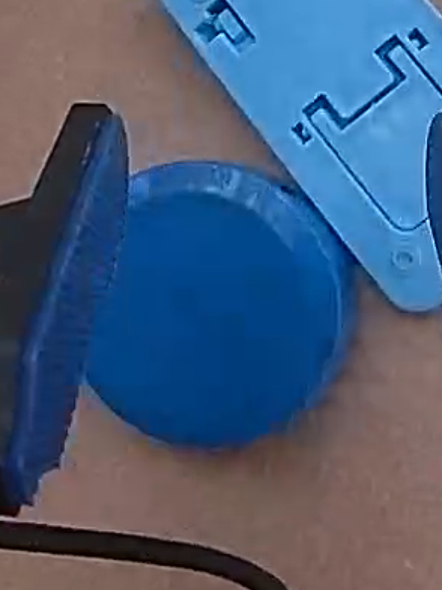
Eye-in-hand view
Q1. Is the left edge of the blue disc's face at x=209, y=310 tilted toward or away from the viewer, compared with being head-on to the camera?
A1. away from the viewer

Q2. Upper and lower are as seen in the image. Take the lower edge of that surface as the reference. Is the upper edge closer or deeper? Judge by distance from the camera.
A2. closer

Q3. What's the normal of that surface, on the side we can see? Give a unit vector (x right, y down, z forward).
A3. [-0.24, 0.18, -0.95]

